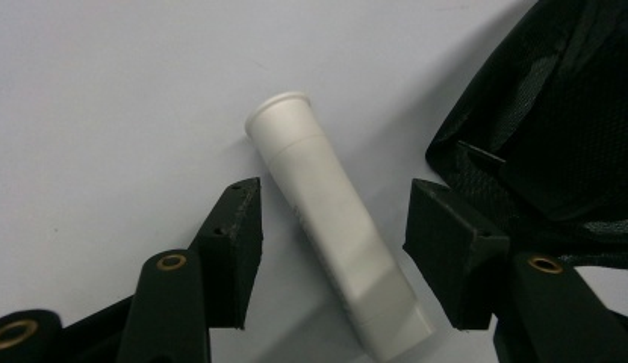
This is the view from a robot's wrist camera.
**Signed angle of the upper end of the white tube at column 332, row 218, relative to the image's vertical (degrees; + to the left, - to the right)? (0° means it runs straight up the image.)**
30

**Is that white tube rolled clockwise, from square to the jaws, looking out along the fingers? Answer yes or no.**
no

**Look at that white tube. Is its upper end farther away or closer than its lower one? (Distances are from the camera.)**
farther away

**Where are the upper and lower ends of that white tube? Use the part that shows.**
column 265, row 101 and column 407, row 350

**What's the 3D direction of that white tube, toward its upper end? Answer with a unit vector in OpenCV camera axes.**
[-0.48, -0.84, 0.27]

